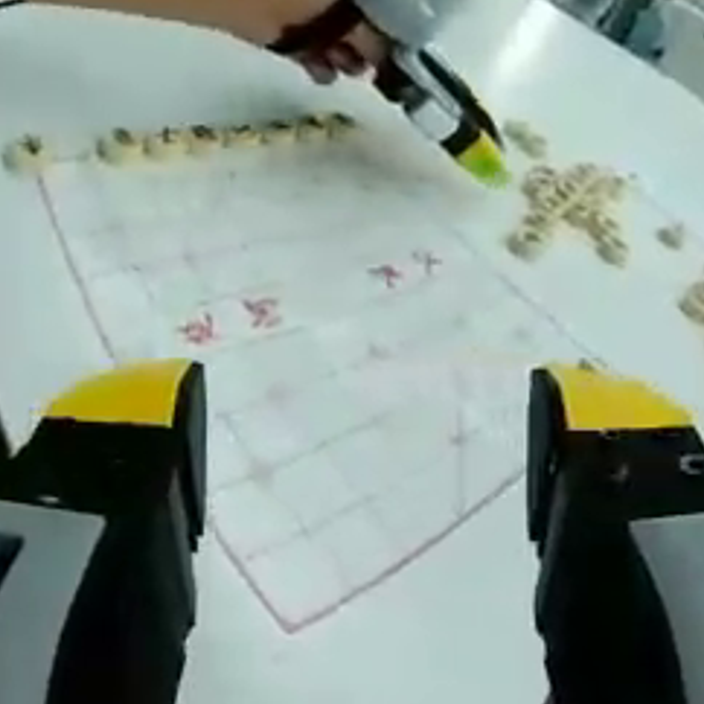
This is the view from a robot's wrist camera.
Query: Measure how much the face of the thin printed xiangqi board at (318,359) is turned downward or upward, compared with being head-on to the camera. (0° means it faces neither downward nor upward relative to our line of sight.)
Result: 39° upward.
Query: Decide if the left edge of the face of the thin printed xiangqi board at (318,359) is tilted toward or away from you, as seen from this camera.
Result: Toward me.
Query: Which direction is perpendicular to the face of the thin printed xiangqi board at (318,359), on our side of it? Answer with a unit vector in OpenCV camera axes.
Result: x=0.31, y=-0.61, z=-0.73
